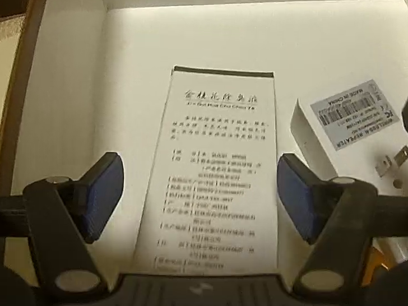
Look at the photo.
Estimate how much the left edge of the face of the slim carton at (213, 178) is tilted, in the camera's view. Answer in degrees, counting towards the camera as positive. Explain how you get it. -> Normal (right, down, forward): (0.03, -0.59, -0.81)
Result: 3
